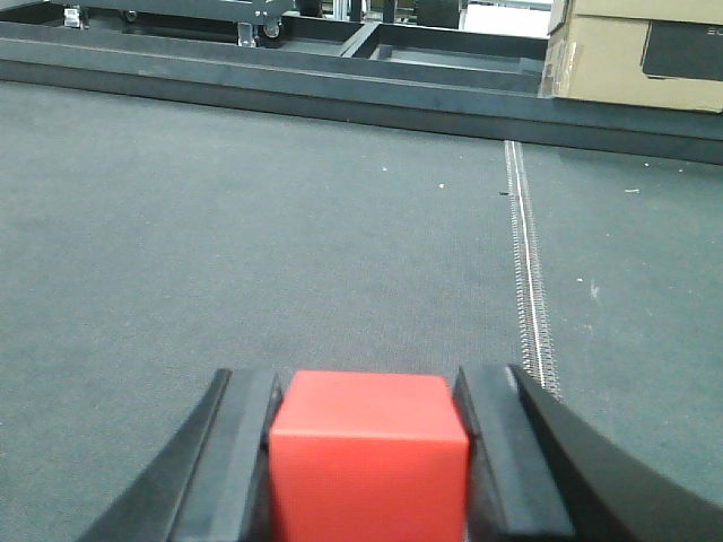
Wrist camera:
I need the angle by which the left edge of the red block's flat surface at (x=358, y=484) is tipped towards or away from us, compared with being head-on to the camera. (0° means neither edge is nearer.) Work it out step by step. Normal (right, down, forward): x=0.00, y=0.20, z=-0.98
Result: 0°
